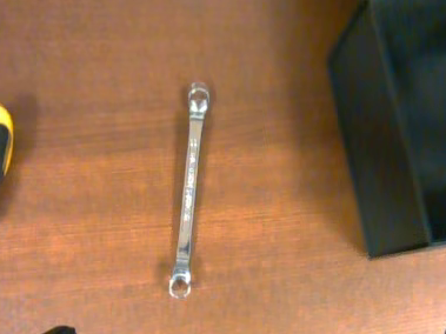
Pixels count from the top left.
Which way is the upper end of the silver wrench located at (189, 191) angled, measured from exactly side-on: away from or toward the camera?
away

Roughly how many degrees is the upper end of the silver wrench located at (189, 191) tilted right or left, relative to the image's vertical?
right by 5 deg

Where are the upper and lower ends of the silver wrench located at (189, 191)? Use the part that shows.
(199, 82) and (179, 298)

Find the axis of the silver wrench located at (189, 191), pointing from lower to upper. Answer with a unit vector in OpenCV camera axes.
x=0.08, y=-0.96, z=0.27

